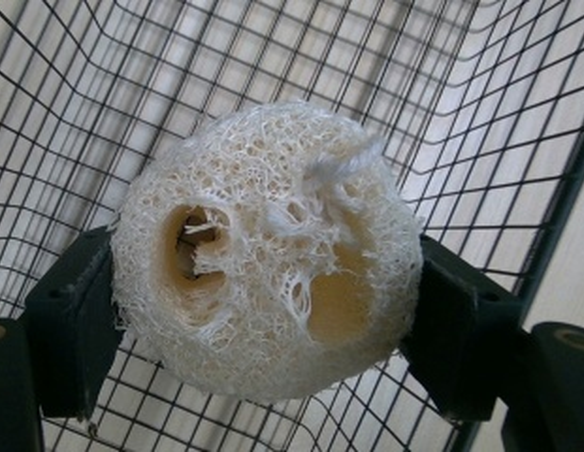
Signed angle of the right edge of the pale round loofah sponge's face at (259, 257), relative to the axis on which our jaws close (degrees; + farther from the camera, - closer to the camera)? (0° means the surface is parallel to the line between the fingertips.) -2
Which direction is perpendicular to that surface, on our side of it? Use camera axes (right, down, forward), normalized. (0.15, 0.05, -0.99)
